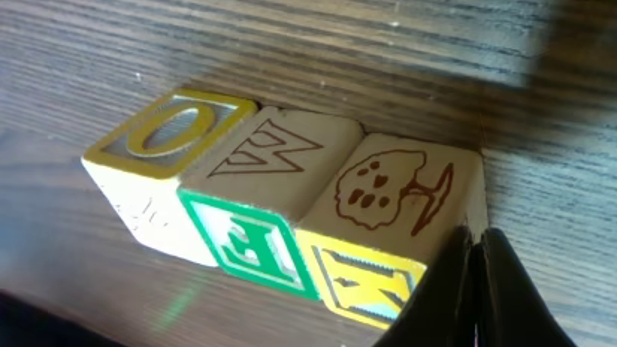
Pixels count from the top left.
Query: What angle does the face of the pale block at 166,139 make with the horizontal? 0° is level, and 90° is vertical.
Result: 90°
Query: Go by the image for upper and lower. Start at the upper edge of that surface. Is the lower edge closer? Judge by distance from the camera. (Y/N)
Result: Y
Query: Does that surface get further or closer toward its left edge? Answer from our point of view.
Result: Further
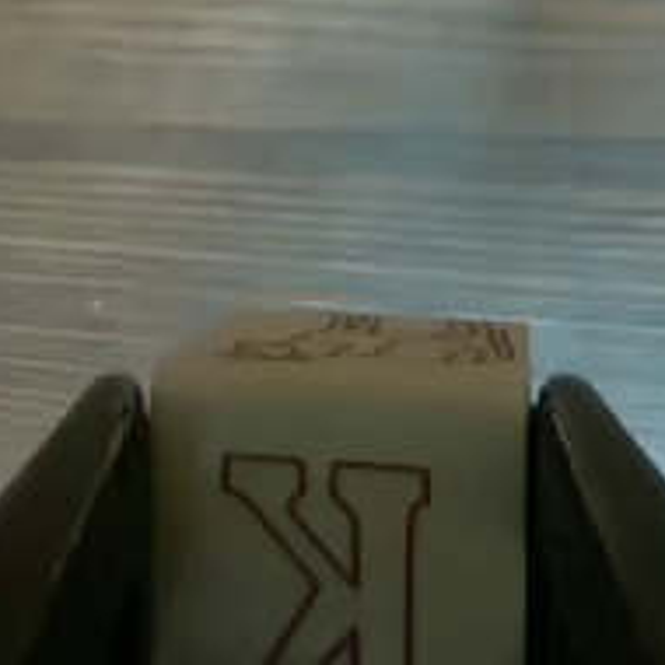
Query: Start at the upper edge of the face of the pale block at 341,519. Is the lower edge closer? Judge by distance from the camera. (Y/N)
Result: N
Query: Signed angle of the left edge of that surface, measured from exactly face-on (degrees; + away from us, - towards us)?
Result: 5
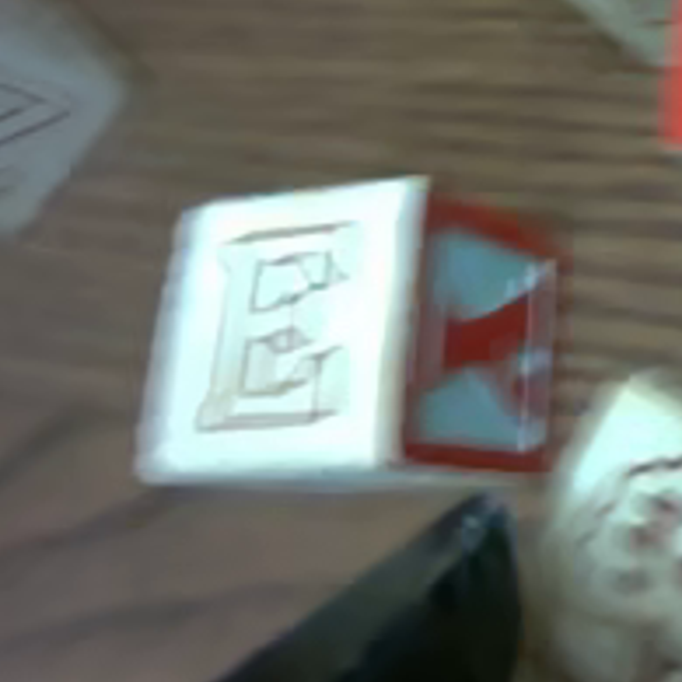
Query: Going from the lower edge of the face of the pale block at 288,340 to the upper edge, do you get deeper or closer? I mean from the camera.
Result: Deeper
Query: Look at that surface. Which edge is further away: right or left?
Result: Left
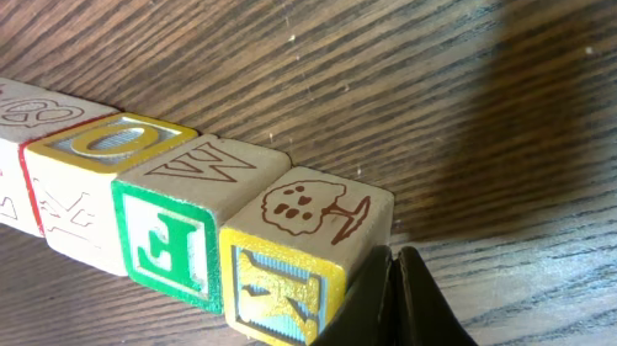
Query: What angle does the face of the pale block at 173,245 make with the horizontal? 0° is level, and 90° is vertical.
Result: 3°
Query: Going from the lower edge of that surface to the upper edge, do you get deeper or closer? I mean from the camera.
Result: Closer
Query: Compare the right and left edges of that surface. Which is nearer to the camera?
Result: Right
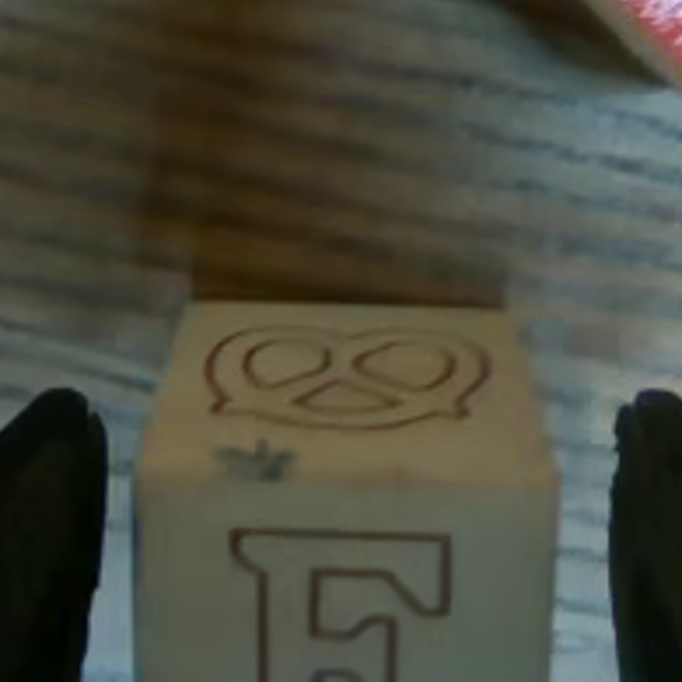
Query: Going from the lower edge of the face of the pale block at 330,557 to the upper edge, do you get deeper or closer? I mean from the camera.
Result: Closer
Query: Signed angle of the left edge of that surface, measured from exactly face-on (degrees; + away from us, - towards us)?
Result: 0
